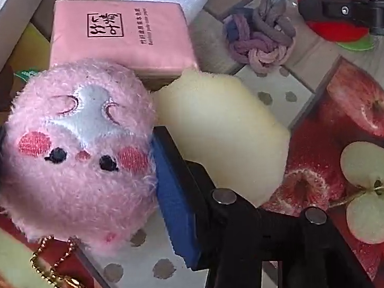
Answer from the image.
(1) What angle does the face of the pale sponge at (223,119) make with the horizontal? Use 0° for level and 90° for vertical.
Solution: 4°
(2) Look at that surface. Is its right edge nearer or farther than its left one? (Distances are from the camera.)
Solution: farther
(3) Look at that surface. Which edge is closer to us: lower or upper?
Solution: lower
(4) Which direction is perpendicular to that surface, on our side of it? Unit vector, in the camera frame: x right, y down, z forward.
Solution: (0.25, -0.43, -0.86)
